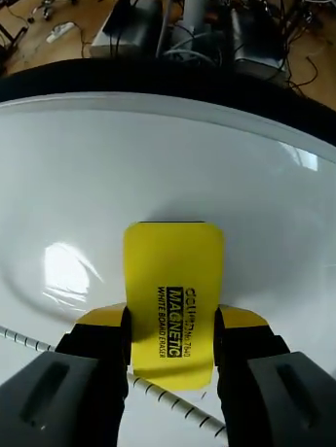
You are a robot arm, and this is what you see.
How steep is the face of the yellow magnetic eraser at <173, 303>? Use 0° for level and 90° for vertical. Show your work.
Normal (right, down, forward): [-0.02, 0.01, -1.00]
Up: [-0.02, 0.04, -1.00]
Result: 1 deg.
